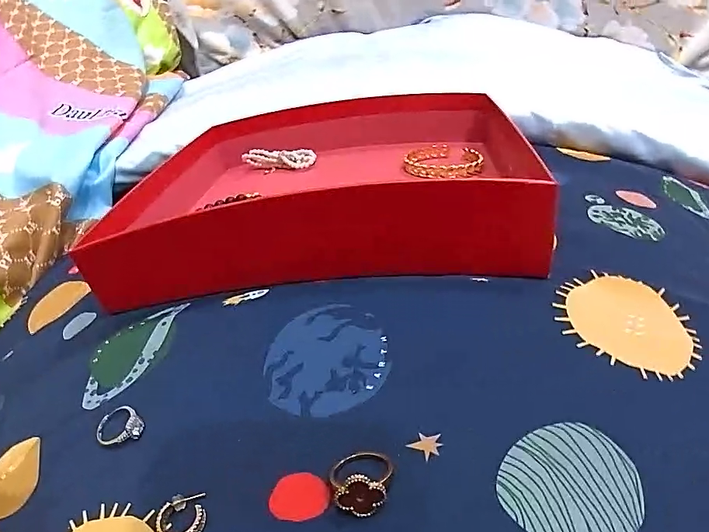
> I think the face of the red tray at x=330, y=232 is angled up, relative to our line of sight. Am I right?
Nope
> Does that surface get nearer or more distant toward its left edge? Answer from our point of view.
More distant
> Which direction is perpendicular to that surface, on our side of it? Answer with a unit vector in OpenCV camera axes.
x=-0.11, y=0.50, z=-0.86
